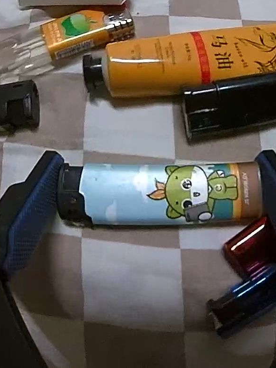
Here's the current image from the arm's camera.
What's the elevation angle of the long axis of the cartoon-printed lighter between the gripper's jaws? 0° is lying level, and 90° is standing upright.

1 degree

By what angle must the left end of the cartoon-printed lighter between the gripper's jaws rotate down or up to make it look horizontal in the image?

turn it 2 degrees up

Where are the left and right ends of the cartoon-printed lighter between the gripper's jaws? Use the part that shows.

(x=57, y=195) and (x=260, y=189)

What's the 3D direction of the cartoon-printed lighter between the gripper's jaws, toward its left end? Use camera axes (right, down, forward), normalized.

[-1.00, 0.02, 0.05]

